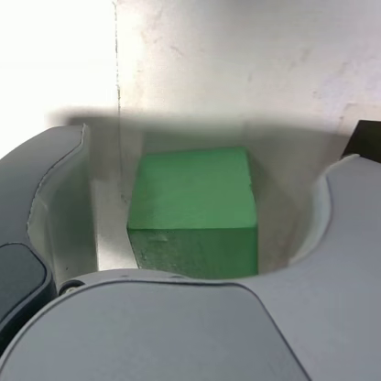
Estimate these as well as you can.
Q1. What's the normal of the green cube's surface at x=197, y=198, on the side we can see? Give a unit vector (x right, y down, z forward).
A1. [-0.09, -0.72, -0.69]

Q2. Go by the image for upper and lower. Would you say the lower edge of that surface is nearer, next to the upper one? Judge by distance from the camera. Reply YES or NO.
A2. YES

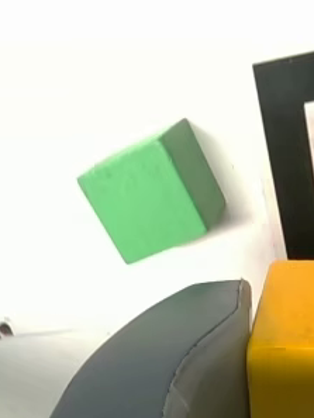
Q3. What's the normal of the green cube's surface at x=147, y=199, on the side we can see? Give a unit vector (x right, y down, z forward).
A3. [-0.26, 0.31, -0.91]

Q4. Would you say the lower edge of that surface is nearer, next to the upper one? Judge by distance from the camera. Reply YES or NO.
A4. NO

